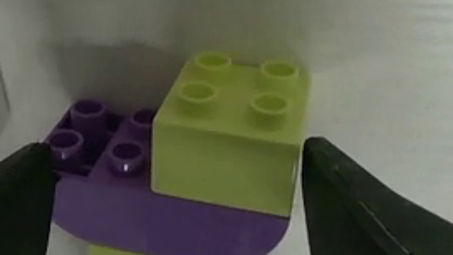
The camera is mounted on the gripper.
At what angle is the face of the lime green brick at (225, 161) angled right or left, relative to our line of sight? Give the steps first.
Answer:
Normal (right, down, forward): x=-0.16, y=0.51, z=-0.84
Result: 12 degrees left
